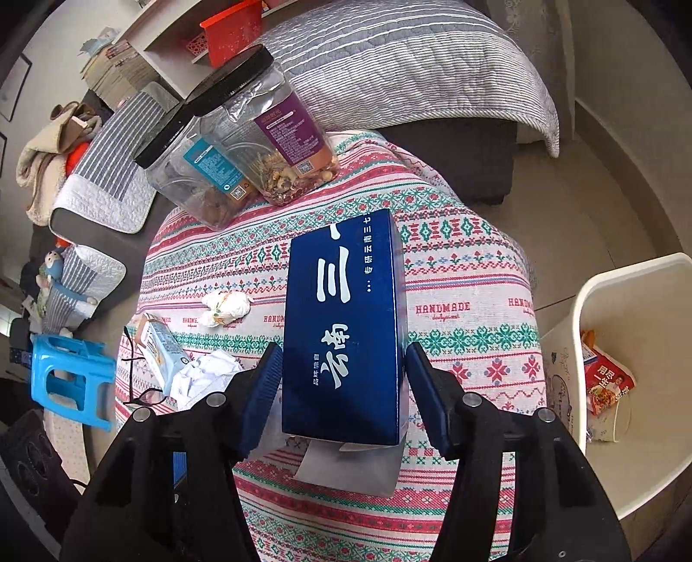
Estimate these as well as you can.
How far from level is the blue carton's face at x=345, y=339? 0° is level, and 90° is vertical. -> 1°
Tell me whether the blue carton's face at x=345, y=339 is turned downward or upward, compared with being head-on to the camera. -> Up
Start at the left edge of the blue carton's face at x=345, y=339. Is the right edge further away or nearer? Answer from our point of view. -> Nearer
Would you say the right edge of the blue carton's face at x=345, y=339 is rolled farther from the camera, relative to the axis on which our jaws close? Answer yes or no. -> No
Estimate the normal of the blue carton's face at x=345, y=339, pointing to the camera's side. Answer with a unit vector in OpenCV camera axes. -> [-0.39, -0.35, -0.85]
